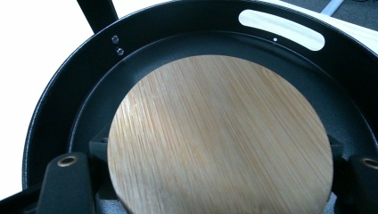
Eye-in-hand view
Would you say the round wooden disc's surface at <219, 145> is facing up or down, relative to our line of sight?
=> Up
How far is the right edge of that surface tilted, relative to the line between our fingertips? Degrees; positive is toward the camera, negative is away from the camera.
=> 1
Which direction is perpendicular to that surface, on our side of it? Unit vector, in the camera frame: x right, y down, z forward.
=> x=0.00, y=-0.52, z=-0.85
